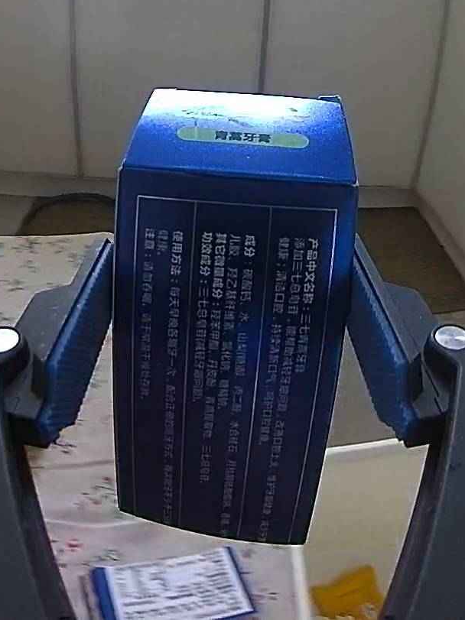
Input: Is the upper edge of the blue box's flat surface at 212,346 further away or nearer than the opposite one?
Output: Nearer.
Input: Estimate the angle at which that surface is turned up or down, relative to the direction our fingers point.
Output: 17° up.
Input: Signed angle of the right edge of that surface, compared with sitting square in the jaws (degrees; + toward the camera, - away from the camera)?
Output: 3
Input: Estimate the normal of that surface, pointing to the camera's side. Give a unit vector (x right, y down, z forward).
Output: x=-0.05, y=0.33, z=-0.94
